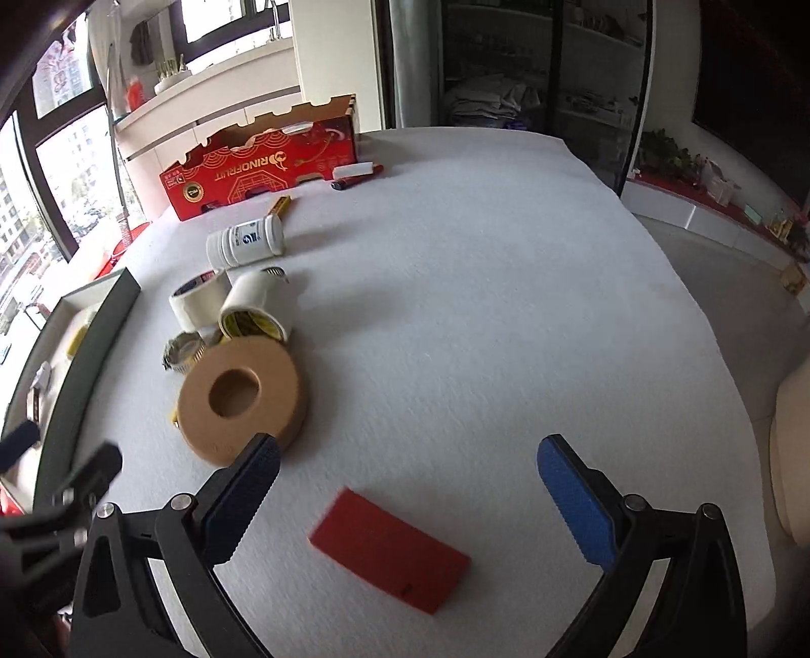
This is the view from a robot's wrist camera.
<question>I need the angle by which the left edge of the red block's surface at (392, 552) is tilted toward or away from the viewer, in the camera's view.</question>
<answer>away from the viewer by 5 degrees</answer>
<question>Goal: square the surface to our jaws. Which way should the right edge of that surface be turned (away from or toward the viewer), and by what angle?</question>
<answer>turn it away from the viewer by 2 degrees</answer>
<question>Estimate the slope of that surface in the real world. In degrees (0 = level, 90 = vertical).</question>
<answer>2 degrees</answer>
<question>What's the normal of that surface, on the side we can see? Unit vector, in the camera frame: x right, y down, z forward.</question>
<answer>[-0.04, -0.66, -0.75]</answer>
